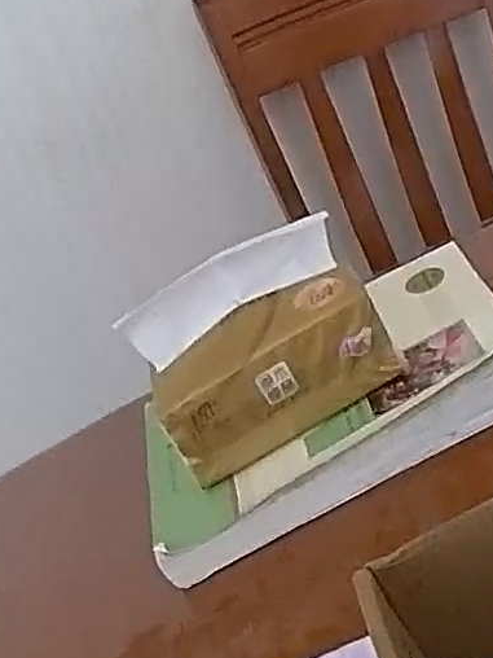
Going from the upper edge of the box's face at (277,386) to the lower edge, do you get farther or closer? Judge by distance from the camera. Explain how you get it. Normal (right, down, forward): [0.12, 0.33, -0.94]
Result: Farther.
